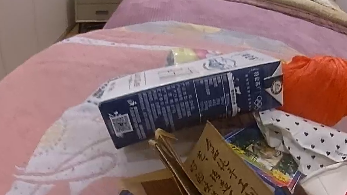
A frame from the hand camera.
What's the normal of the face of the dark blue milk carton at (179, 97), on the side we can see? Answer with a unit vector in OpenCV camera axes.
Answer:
x=0.04, y=0.20, z=-0.98
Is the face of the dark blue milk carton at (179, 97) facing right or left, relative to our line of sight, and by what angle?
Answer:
right by 4 degrees
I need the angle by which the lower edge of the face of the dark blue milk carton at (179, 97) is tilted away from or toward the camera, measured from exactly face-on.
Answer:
away by 12 degrees
